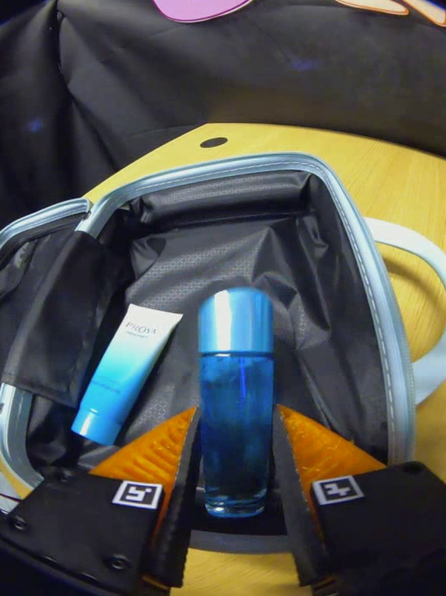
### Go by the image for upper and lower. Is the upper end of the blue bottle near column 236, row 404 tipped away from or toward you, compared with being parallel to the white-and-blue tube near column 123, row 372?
Toward me

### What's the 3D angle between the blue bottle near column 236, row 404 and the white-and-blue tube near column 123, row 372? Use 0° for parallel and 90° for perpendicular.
32°

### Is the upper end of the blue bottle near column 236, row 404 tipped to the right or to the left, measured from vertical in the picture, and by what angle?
0°

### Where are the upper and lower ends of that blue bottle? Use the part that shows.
column 237, row 287 and column 235, row 518

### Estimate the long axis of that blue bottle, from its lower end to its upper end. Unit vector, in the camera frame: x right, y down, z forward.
x=0.02, y=-0.97, z=0.23

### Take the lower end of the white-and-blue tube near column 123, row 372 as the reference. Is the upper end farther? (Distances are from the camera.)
Yep

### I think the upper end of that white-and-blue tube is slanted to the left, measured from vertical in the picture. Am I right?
Nope

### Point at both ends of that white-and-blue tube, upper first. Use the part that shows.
column 160, row 304 and column 91, row 441

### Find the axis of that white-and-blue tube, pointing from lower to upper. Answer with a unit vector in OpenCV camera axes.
x=0.23, y=-0.71, z=0.66

